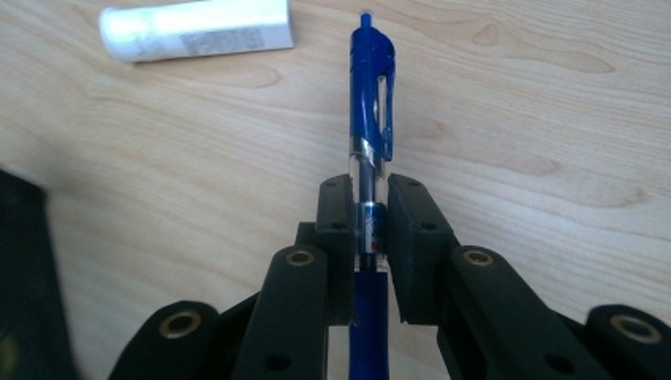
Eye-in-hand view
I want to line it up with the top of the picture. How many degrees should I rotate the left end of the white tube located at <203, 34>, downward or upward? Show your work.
Ends: left <101, 39>; right <292, 30>
Result: Turn it up by 3°

